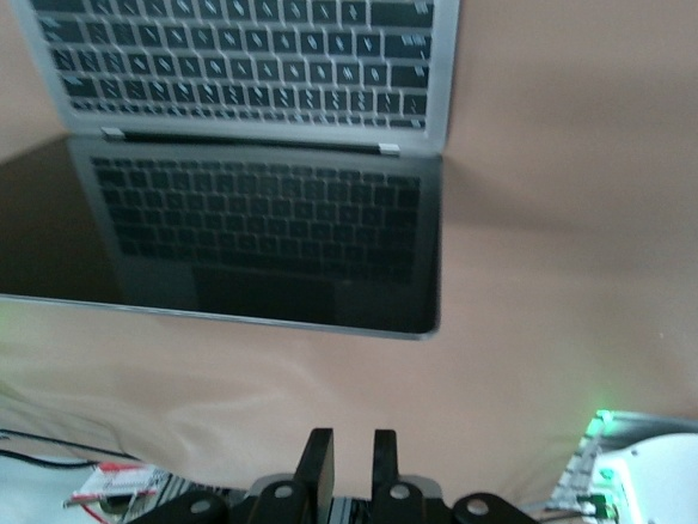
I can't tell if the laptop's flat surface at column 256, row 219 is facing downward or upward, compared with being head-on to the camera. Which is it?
Up.
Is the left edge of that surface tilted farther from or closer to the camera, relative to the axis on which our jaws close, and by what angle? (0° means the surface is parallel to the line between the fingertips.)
Closer by 2 degrees.
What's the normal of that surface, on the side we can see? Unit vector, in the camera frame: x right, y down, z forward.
[-0.02, -0.82, -0.57]
